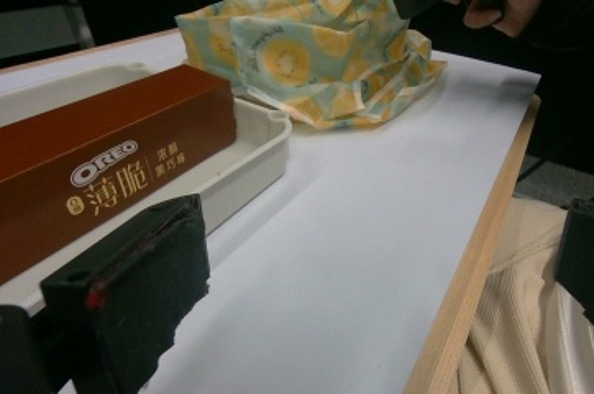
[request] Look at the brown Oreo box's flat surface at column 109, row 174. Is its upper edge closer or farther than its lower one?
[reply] Closer
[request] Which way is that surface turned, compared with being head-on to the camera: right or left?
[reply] Right
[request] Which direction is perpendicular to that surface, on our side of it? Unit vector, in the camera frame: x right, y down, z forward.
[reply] [0.81, 0.36, -0.46]
